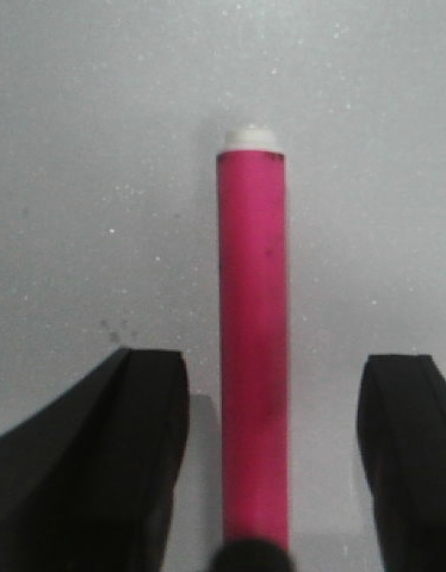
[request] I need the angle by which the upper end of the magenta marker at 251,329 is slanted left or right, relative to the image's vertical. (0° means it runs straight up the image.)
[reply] 1° left
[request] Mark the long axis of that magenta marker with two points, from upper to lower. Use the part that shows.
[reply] 249,128 and 254,549
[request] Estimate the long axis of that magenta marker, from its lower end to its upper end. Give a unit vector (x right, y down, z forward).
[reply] x=-0.01, y=-1.00, z=-0.05
